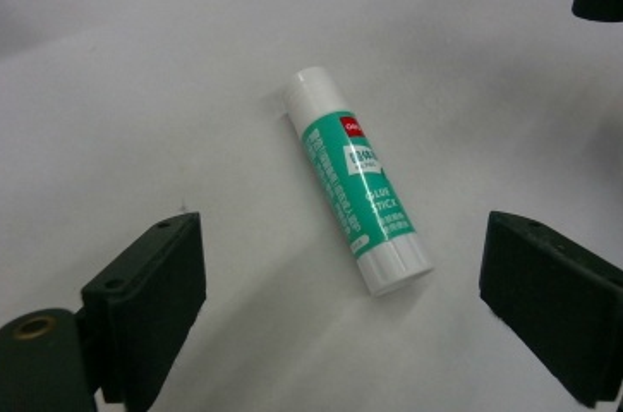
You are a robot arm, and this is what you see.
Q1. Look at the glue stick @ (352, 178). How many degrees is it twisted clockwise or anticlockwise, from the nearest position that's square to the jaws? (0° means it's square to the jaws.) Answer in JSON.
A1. {"direction": "anticlockwise", "degrees": 30}

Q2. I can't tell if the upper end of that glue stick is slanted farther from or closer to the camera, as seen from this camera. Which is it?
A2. Farther

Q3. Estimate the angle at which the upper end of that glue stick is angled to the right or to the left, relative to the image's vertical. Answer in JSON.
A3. {"direction": "left", "degrees": 27}

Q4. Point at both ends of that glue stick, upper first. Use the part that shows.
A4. (297, 72) and (406, 283)

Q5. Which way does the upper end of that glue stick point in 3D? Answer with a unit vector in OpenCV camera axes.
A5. [-0.39, -0.85, 0.36]

